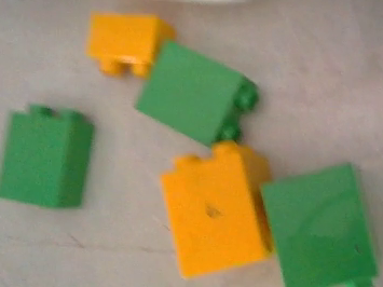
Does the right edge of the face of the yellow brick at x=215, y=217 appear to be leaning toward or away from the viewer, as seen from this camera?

Toward.

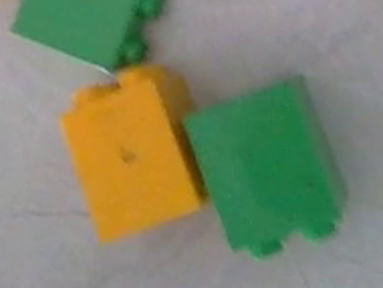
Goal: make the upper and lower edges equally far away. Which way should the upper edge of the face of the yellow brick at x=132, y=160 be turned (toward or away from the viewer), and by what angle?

Turn it 8° away from the viewer.

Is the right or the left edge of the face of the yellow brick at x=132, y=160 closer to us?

Right.

